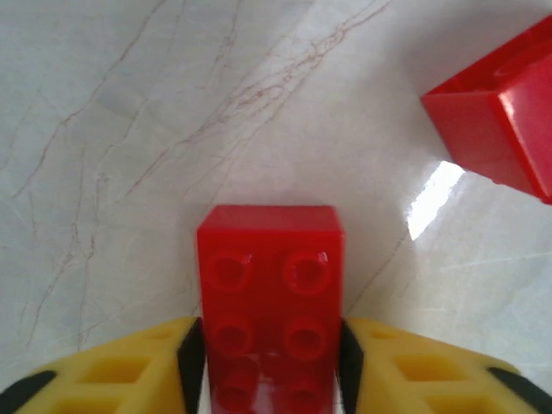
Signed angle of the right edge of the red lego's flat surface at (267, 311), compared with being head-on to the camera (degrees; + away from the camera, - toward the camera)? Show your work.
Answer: Normal (right, down, forward): [-0.01, 0.28, -0.96]
Result: -2
